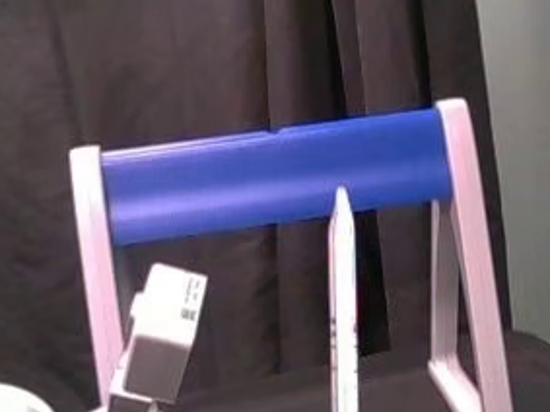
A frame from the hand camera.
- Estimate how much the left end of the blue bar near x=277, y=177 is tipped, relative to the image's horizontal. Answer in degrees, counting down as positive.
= 9
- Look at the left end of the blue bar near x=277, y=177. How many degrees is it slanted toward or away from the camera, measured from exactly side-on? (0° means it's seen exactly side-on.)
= 5 deg toward
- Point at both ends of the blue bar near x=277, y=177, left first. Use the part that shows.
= x=107, y=205 and x=445, y=149
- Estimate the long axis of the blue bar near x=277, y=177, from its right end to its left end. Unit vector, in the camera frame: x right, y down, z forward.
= (-0.98, 0.17, -0.07)
